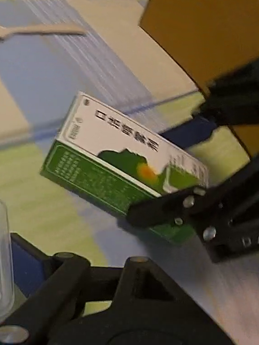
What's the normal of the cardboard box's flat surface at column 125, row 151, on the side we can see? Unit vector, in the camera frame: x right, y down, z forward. (0.48, -0.54, -0.69)
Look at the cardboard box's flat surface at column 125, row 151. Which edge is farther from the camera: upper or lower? upper
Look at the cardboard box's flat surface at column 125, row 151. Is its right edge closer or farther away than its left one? farther away
